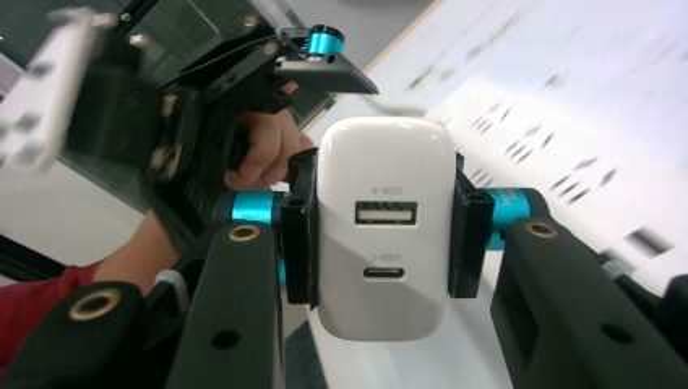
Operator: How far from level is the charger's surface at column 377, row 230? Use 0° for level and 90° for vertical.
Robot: 65 degrees
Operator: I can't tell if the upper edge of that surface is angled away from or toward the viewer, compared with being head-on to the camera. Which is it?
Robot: toward
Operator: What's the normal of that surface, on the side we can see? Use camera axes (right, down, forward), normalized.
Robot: (-0.05, 0.14, -0.99)
